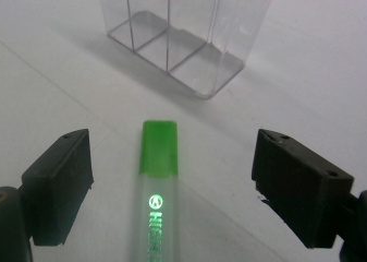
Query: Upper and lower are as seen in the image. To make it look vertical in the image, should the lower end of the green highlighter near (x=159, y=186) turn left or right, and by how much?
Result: Turn it left by 2°.
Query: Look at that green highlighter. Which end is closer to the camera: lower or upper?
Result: Lower.
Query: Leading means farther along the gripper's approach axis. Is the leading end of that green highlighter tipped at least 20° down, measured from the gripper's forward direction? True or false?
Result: False.
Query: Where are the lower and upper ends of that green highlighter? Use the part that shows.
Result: (x=161, y=261) and (x=157, y=120)
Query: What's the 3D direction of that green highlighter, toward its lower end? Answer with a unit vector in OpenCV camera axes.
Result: [0.08, 0.86, -0.50]
